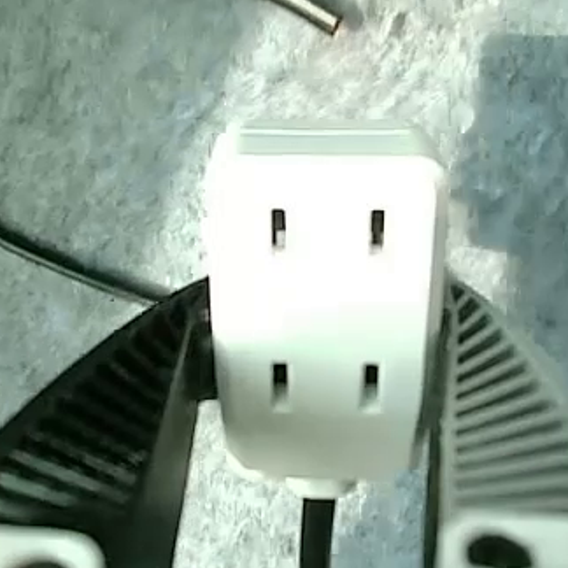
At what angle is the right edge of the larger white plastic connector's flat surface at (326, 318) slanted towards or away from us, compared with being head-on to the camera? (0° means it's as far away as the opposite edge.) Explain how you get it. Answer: Normal (right, down, forward): x=-0.07, y=0.45, z=-0.89
Result: towards by 1°
